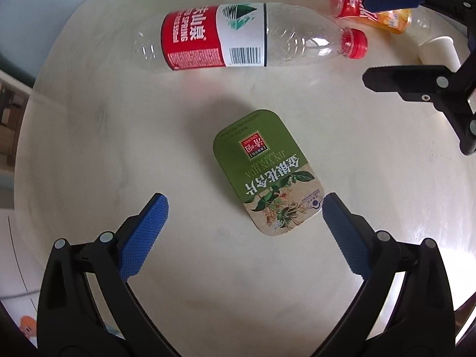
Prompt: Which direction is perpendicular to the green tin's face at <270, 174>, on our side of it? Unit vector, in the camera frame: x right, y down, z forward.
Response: x=-0.15, y=-0.10, z=-0.98

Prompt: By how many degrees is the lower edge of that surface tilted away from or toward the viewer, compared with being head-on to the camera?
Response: toward by 7°

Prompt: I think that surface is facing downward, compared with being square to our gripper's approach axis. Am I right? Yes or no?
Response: no

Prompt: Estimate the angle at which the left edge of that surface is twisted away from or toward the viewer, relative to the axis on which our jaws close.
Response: away by 7°

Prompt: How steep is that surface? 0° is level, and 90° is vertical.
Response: 2°

